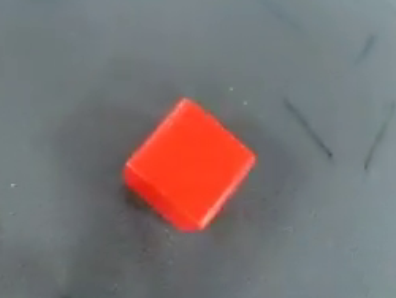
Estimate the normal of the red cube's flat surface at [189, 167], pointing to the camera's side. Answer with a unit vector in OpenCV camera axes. x=0.25, y=-0.26, z=-0.93
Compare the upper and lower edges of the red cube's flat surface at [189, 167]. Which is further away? the upper edge
